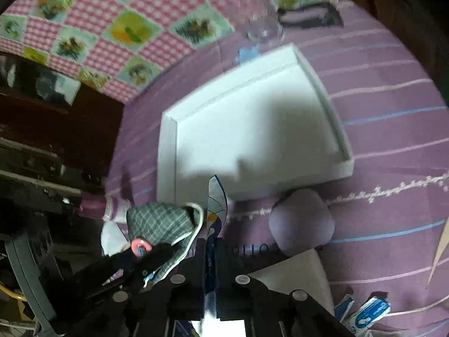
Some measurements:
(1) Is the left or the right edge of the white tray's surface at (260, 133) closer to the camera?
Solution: the right edge
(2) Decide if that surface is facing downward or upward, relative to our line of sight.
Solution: upward
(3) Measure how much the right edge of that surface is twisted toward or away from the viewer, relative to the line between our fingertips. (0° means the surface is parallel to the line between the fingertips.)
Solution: toward the viewer by 40 degrees
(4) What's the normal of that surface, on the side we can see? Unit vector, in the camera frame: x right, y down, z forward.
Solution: x=-0.56, y=-0.29, z=-0.77
